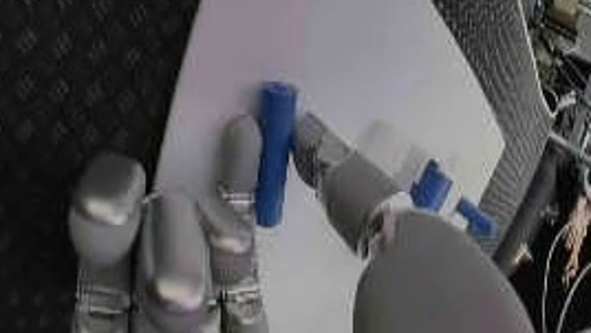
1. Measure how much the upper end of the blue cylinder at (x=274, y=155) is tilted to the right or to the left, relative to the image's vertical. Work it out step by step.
Ends: upper (x=281, y=82); lower (x=268, y=226)
Result: 5° right
